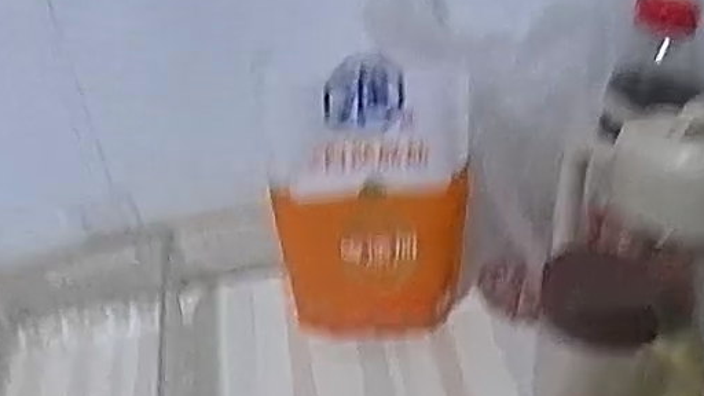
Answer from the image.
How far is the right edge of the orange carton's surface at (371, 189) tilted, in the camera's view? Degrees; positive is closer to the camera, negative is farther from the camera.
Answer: -7
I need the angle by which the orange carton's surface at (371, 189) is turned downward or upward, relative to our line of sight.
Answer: Down by 20°.
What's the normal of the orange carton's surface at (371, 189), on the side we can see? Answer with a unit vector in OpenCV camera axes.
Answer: (0.10, 0.34, -0.93)
